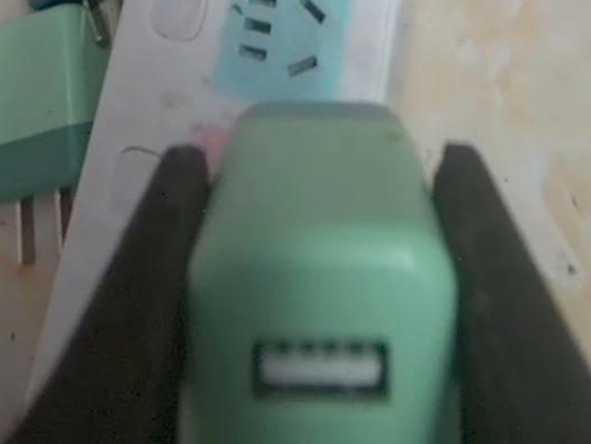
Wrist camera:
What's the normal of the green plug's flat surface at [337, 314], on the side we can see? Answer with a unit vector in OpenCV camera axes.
x=0.00, y=0.46, z=-0.89
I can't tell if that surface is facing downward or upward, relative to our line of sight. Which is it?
downward
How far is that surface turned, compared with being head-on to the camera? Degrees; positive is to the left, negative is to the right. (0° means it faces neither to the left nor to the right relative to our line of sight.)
-3
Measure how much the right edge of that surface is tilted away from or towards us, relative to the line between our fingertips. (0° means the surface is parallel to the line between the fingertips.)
away from us by 1°
